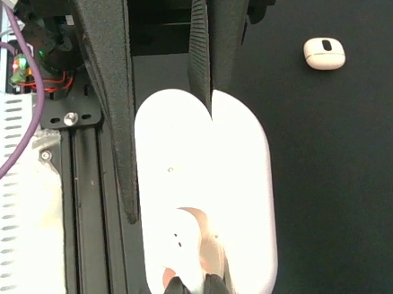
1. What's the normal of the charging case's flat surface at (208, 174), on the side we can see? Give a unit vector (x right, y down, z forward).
[-0.10, -0.04, -0.99]
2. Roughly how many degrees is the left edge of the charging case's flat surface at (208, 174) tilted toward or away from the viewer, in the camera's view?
4° away
